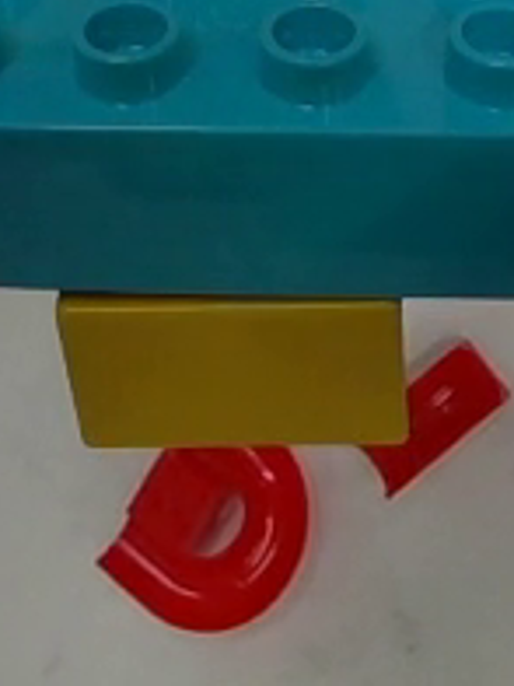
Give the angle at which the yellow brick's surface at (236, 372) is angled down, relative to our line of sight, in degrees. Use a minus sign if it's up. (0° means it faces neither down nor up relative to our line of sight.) 52
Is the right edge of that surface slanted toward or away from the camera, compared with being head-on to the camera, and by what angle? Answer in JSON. {"direction": "toward", "degrees": 5}
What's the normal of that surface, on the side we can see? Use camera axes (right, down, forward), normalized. x=-0.05, y=0.77, z=-0.63
